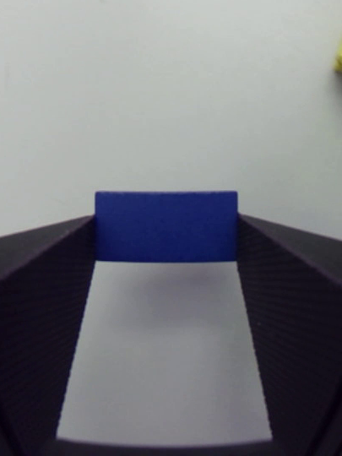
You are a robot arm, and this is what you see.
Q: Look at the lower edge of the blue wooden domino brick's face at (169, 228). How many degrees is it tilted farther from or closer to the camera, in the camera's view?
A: Farther by 4°
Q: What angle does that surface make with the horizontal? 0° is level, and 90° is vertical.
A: 12°
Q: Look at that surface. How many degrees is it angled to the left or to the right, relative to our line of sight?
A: Left by 1°
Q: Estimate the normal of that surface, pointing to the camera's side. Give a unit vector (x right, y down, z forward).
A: (-0.02, 0.06, -1.00)
